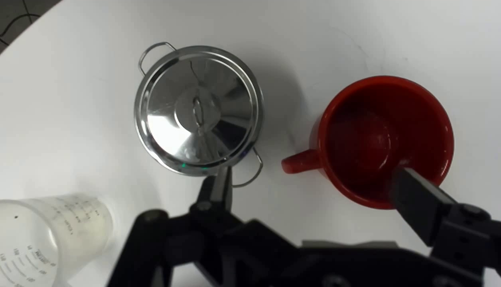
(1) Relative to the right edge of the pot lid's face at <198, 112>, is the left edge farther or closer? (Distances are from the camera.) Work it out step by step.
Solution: Normal (right, down, forward): x=-0.10, y=0.00, z=-1.00
Result: farther
